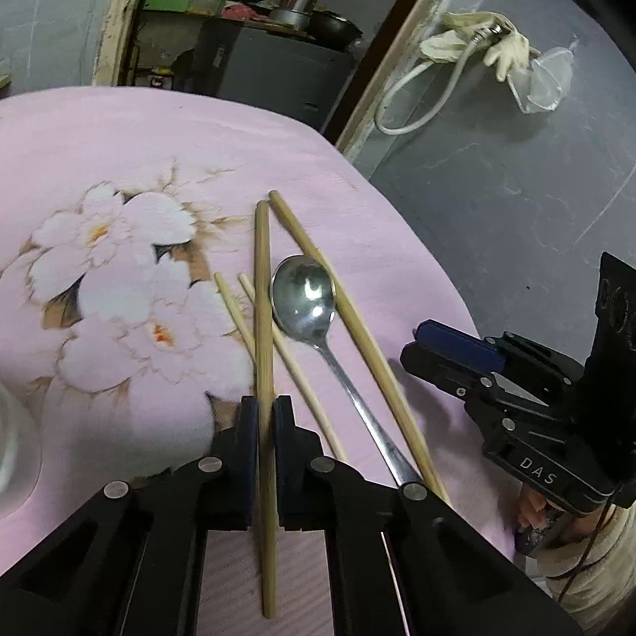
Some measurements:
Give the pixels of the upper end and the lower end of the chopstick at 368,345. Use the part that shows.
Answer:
271,191 and 444,508
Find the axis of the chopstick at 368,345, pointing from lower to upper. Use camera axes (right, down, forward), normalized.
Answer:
x=-0.46, y=-0.84, z=0.31
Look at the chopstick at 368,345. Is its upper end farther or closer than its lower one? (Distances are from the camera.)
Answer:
farther
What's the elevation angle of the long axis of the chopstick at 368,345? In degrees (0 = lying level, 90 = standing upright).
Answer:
1°
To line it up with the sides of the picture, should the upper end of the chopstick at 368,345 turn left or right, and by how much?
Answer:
turn it right by 29°
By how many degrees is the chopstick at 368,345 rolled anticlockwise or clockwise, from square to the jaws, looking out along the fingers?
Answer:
anticlockwise by 29°
